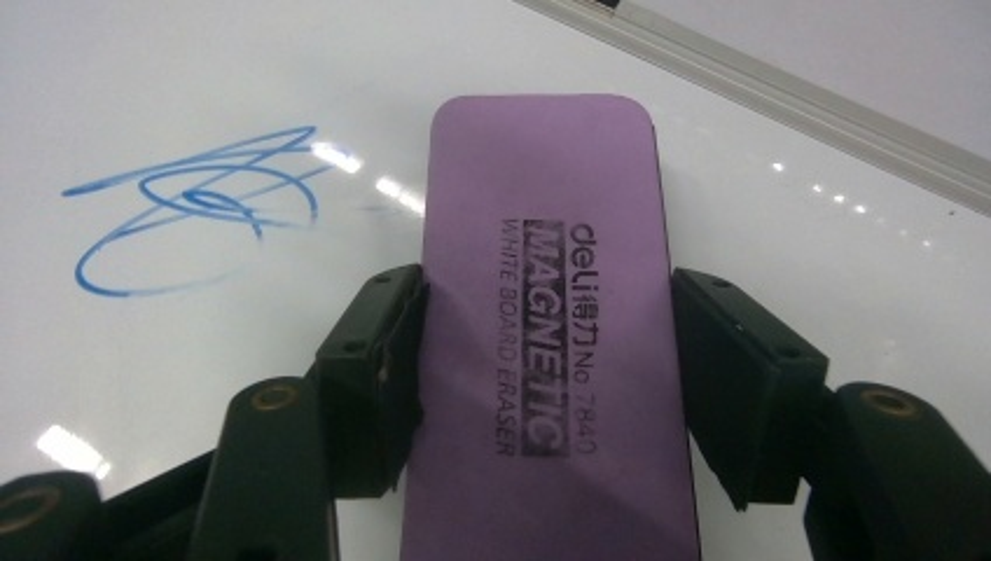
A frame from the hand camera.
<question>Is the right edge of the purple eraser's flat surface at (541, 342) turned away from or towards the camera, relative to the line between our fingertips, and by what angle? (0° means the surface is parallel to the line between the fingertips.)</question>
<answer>2 degrees towards the camera</answer>
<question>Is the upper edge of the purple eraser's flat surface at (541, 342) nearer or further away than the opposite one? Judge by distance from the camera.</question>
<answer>further away</answer>
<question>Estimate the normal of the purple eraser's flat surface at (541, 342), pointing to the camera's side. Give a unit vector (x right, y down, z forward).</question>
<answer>(-0.03, -0.29, -0.96)</answer>
